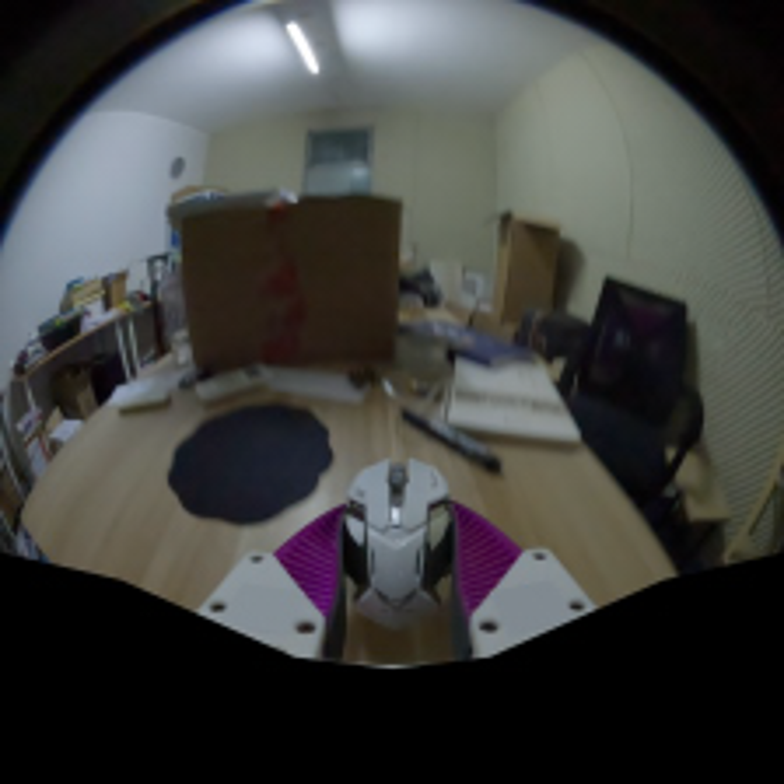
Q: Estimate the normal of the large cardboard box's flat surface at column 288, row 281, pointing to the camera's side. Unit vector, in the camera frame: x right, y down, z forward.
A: (0.18, 0.46, -0.87)
